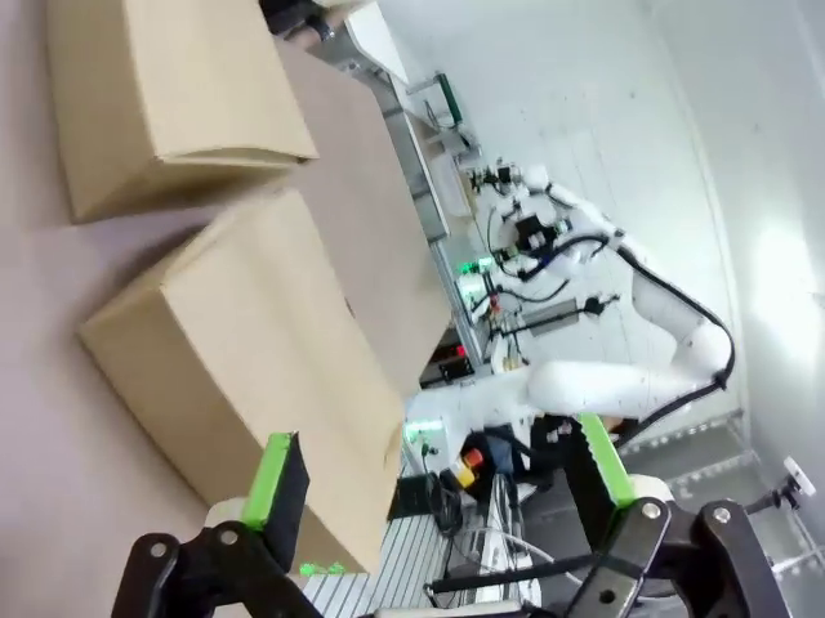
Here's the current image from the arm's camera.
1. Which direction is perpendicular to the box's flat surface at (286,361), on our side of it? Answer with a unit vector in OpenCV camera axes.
(0.92, -0.26, -0.28)
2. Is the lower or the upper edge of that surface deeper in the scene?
The upper edge
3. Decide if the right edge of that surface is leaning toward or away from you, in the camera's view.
Away from me
